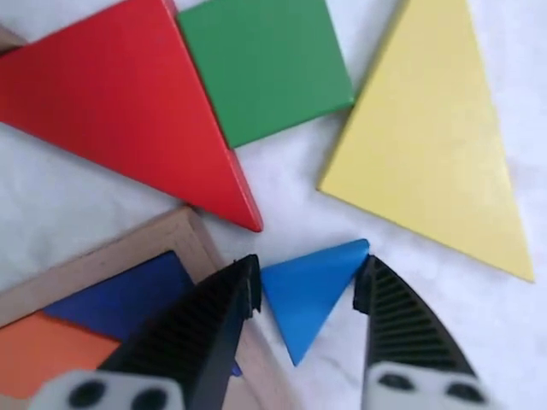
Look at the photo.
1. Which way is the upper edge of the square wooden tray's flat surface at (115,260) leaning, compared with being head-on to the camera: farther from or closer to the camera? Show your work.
Normal (right, down, forward): x=-0.07, y=0.36, z=-0.93
Result: Closer.
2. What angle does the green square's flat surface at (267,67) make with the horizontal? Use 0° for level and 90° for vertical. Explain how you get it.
Normal (right, down, forward): x=-0.06, y=0.33, z=-0.94
Up: x=-0.06, y=0.38, z=-0.92
Result: 3 degrees.
